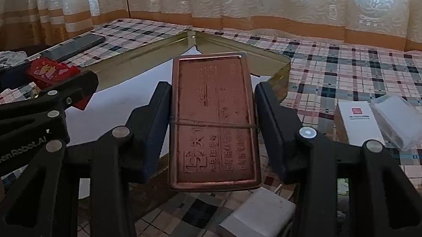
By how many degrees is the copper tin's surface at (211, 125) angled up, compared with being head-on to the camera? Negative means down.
18

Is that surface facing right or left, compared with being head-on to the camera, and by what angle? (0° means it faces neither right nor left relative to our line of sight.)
Left by 4 degrees

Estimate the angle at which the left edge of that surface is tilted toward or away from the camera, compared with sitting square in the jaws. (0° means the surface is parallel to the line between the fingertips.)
Away by 4 degrees

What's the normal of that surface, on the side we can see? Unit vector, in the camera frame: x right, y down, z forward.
x=-0.06, y=-0.33, z=-0.94

